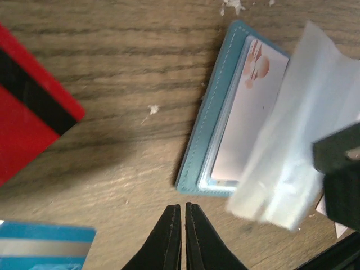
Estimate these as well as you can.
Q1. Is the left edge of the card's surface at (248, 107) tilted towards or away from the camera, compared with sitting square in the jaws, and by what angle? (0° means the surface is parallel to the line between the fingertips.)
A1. Towards the camera by 27 degrees.

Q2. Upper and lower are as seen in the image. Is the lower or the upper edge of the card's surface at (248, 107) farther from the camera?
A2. The lower edge.

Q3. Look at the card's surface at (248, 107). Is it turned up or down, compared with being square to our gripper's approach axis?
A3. Up.

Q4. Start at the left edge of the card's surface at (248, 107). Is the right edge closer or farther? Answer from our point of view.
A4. Farther.

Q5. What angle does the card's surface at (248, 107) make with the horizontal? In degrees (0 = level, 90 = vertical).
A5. 2 degrees.

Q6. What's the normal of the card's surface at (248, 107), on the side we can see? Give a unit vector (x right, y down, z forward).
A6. (0.44, 0.23, -0.87)

